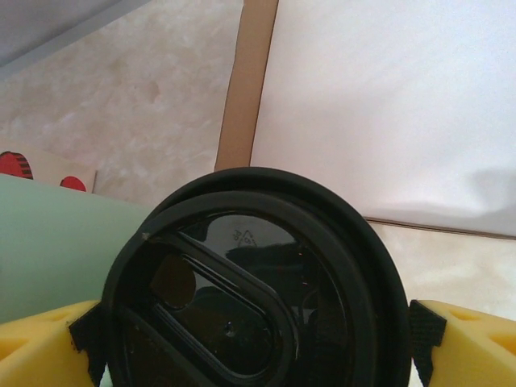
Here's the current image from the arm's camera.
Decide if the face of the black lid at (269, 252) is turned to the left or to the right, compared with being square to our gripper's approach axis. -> Left.
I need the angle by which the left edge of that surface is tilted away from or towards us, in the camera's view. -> 16 deg away.
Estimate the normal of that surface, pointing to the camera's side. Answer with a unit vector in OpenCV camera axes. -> [-0.31, -0.12, -0.94]
